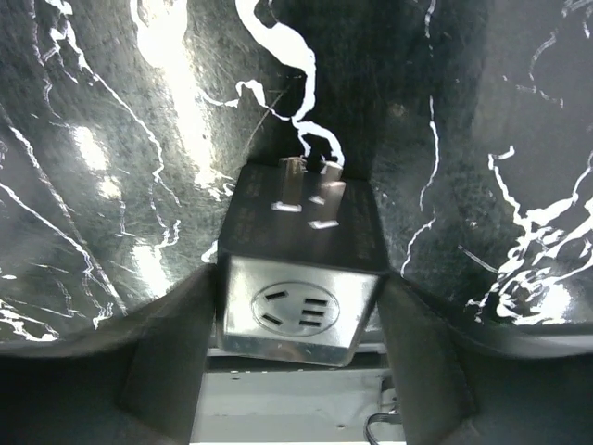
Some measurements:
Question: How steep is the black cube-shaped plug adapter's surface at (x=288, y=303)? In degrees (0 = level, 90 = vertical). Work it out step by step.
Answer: Normal (right, down, forward): [-0.03, 0.59, -0.81]
Up: [-0.04, 0.60, -0.80]
Result: 1°

